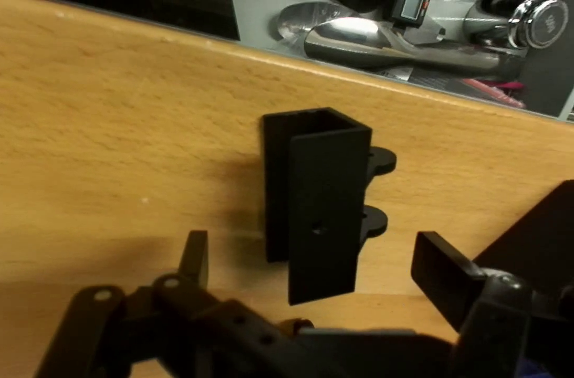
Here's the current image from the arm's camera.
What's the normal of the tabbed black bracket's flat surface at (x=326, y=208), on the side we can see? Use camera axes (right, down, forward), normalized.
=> x=0.31, y=0.40, z=-0.86
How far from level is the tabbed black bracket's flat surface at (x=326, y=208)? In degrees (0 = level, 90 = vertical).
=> 3 degrees
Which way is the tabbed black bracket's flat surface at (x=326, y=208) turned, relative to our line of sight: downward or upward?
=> Down
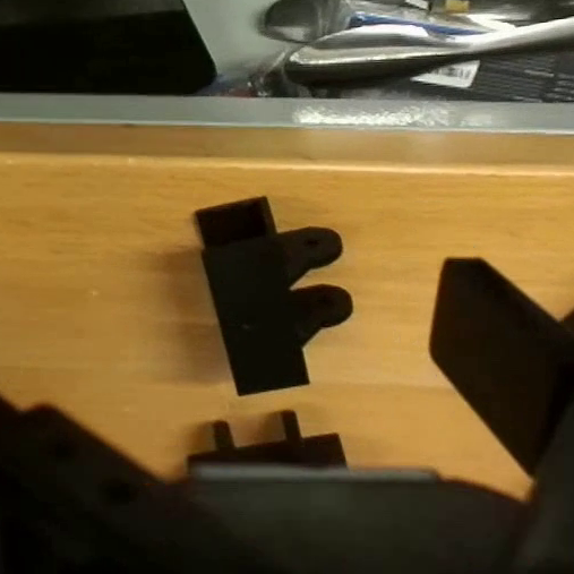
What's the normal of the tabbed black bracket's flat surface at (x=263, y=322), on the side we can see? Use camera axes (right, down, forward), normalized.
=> x=0.12, y=0.54, z=-0.83
